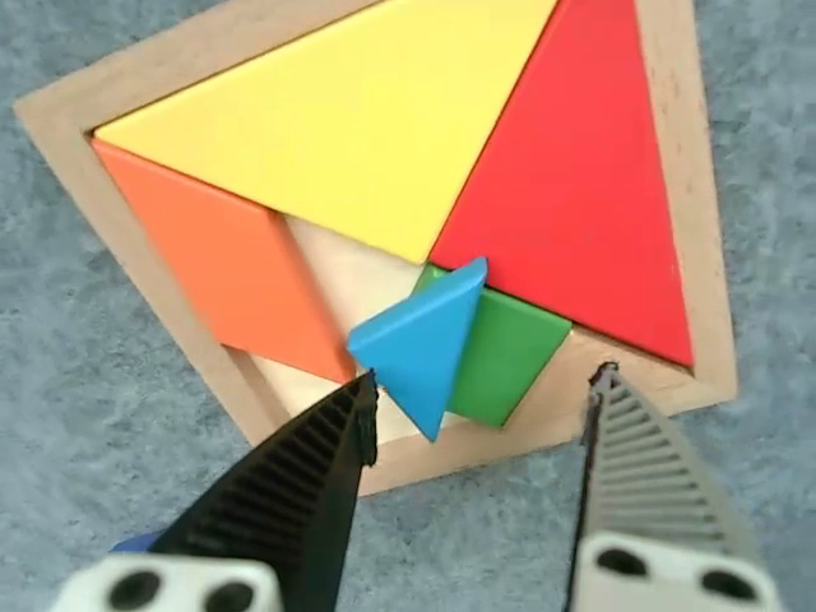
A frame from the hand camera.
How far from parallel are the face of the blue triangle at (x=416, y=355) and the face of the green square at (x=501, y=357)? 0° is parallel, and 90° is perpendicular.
10°
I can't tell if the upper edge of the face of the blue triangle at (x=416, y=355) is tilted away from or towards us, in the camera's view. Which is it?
towards us
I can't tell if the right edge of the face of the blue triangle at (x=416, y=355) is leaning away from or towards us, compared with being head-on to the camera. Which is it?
towards us
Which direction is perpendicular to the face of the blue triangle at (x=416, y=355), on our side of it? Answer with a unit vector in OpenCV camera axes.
x=-0.18, y=0.42, z=-0.89
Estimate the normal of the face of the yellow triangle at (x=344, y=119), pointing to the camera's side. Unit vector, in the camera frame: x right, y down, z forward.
x=-0.04, y=0.51, z=-0.86
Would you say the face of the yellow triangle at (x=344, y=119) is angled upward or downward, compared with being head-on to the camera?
downward
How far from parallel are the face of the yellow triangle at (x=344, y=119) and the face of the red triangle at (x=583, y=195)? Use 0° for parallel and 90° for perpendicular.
2°
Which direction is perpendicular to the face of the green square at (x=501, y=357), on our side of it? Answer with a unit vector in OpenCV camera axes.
x=-0.04, y=0.53, z=-0.85
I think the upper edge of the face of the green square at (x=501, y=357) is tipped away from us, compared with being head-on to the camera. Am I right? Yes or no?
no
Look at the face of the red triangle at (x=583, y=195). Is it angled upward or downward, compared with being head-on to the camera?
downward
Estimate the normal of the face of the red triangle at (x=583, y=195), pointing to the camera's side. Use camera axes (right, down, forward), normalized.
x=-0.01, y=0.51, z=-0.86
